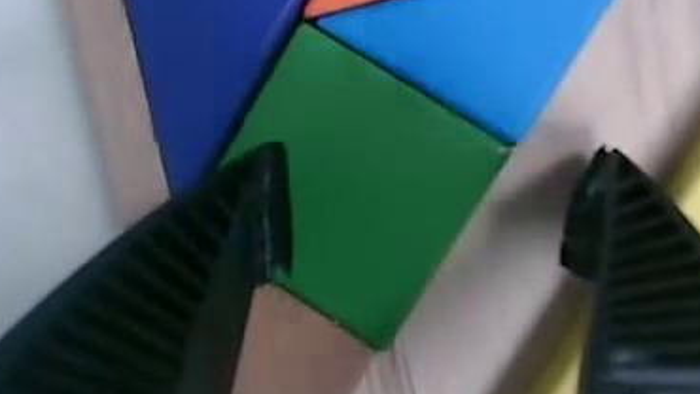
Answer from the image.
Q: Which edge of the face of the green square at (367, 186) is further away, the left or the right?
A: Left.
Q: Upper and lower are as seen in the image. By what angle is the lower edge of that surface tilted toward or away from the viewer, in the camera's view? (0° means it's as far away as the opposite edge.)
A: Away by 9 degrees.
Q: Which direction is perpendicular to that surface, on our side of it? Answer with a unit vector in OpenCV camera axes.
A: [-0.17, 0.17, -0.97]
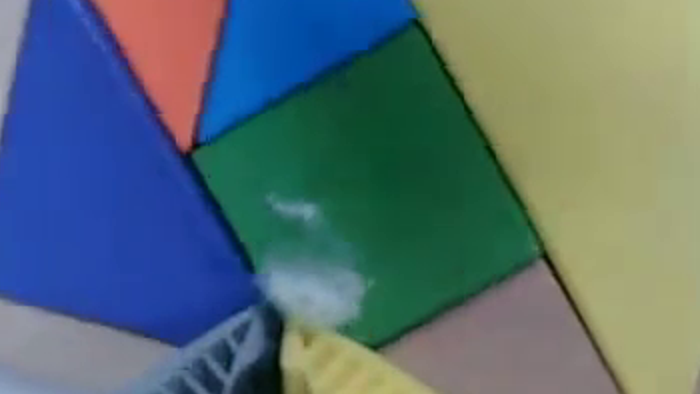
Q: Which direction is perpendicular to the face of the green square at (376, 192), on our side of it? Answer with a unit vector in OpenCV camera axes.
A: [-0.05, 0.09, -0.99]
